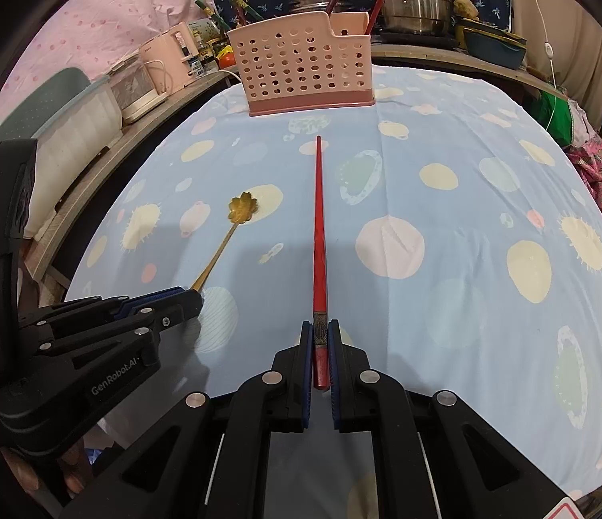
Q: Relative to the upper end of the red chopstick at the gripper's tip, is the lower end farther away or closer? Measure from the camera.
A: closer
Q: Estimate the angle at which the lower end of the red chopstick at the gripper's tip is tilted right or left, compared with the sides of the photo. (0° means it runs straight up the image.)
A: right by 1°
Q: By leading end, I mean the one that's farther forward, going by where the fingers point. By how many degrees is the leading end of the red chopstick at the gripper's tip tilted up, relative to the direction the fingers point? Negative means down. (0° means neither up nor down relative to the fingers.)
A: 39
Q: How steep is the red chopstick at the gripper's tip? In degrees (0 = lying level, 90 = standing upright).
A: 4°
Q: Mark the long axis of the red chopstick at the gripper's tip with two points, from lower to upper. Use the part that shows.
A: (321,389) and (318,135)
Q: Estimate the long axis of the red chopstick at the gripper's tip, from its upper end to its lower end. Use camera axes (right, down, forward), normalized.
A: (-0.04, 0.79, -0.61)
